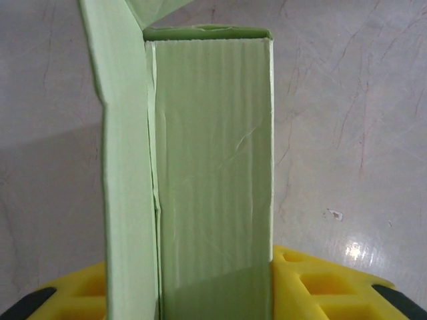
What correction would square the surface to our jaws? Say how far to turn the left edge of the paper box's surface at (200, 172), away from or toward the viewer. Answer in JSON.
{"turn": "none", "degrees": 0}
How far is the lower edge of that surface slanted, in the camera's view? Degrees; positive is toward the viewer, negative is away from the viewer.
-3
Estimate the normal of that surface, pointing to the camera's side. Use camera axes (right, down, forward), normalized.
[0.02, 0.01, -1.00]
